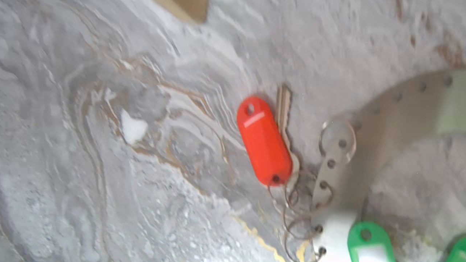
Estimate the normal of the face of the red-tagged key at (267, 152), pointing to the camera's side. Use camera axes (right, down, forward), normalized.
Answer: x=-0.42, y=-0.09, z=-0.90
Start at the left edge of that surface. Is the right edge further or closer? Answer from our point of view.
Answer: Closer
